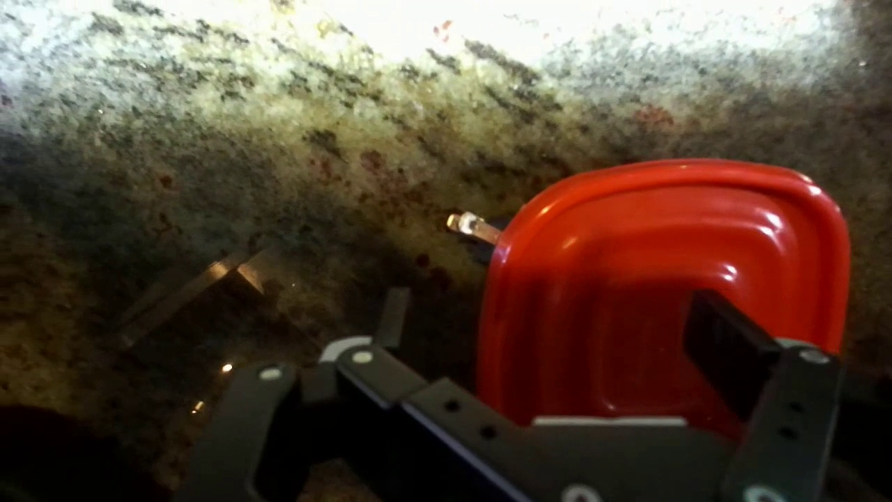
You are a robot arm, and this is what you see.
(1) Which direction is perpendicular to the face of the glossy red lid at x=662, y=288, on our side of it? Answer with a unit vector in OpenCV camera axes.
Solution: x=0.12, y=0.29, z=-0.95
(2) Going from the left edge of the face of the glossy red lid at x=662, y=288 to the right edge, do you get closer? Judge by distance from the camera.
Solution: no
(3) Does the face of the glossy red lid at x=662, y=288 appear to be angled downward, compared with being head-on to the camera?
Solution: yes
